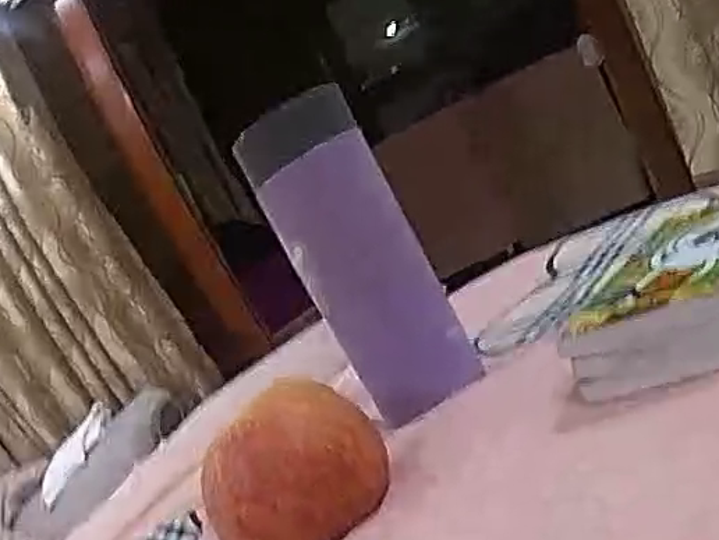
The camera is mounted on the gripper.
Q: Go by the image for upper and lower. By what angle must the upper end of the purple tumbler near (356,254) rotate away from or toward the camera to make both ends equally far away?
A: Turn it 5 deg away from the camera
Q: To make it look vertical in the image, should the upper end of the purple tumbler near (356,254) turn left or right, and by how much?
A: Turn it 27 deg right
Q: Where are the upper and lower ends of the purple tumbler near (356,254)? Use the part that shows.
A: (282,103) and (437,405)
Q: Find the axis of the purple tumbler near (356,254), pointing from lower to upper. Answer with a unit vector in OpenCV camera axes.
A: (-0.49, -0.87, -0.10)
